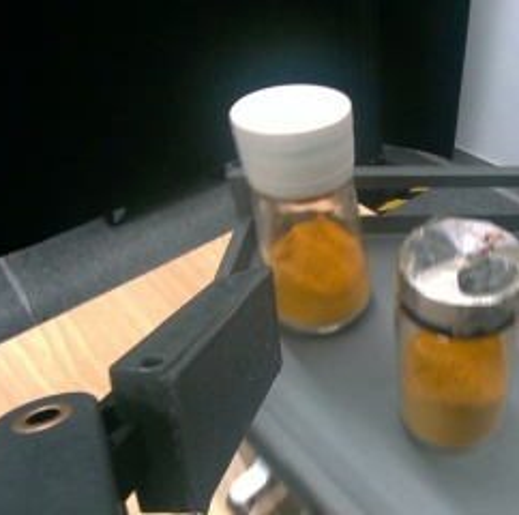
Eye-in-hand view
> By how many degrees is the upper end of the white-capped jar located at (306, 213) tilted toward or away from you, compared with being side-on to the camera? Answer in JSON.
{"direction": "toward", "degrees": 35}
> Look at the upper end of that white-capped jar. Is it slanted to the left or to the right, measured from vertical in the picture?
Left.
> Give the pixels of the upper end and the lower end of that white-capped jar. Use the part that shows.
(281, 85) and (329, 332)
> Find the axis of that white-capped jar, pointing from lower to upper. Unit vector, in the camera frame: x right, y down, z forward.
[-0.21, -0.77, -0.60]
